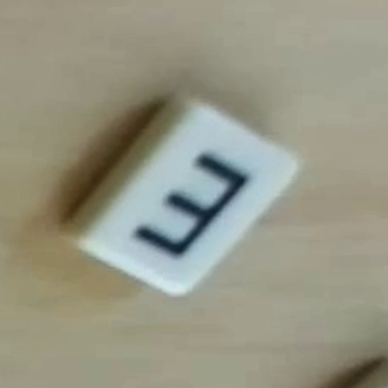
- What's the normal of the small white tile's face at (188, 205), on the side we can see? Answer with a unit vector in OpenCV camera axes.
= x=0.55, y=0.39, z=-0.74
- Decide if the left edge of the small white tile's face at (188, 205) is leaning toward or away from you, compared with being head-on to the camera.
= Toward me
